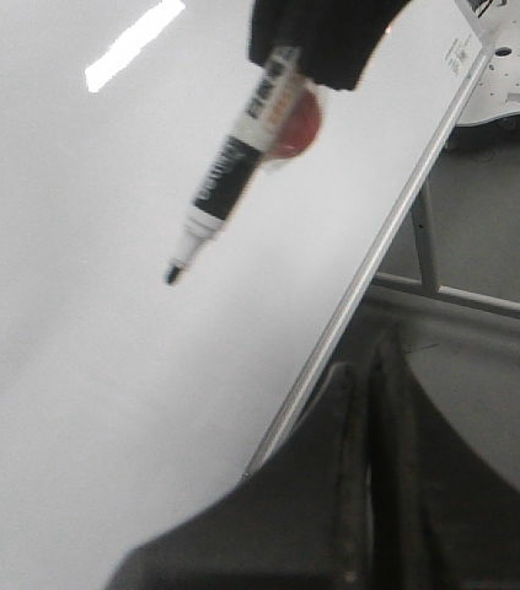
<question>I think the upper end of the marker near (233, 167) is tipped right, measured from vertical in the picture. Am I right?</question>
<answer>yes</answer>
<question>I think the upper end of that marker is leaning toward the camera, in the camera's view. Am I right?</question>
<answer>yes</answer>
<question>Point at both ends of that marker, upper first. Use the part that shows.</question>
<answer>(301, 51) and (165, 282)</answer>
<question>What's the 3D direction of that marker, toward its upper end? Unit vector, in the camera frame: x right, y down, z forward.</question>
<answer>[0.49, -0.77, -0.41]</answer>
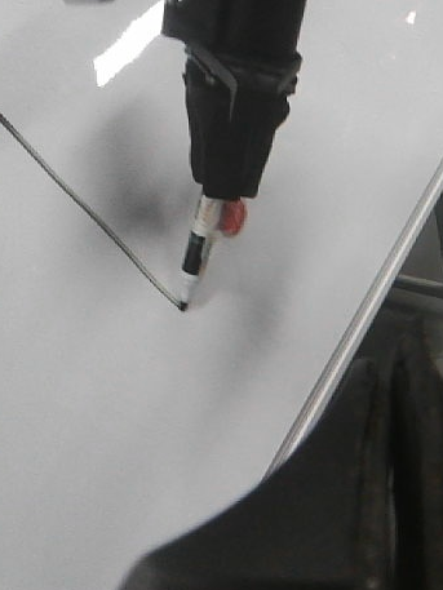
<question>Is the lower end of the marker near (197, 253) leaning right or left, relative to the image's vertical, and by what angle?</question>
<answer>left by 16°</answer>
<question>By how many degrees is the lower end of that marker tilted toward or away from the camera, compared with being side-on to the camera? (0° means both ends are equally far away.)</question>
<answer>away from the camera by 26°</answer>
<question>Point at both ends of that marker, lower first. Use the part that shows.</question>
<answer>(181, 310) and (213, 197)</answer>
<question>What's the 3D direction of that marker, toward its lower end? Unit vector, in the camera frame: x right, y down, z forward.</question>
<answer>[-0.24, 0.84, 0.49]</answer>
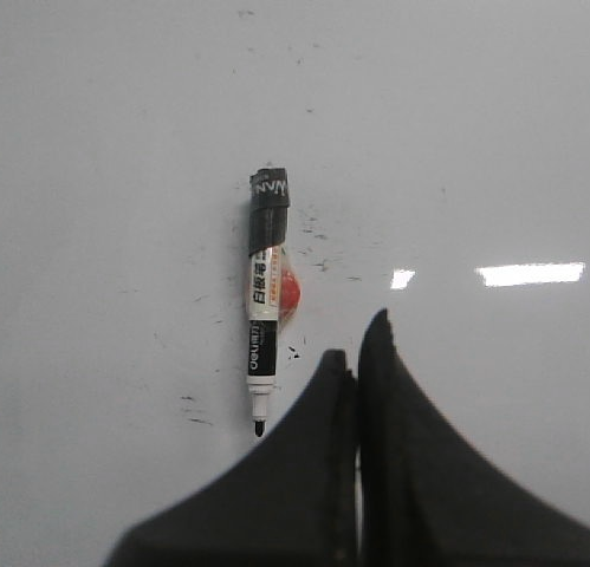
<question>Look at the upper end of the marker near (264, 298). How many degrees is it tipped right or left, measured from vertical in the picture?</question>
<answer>right by 3°</answer>
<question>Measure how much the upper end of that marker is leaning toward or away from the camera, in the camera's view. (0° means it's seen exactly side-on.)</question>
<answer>away from the camera by 1°</answer>
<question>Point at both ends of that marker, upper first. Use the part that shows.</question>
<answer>(270, 167) and (258, 435)</answer>
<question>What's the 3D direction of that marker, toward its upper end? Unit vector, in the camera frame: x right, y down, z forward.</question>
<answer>[0.04, -1.00, 0.04]</answer>
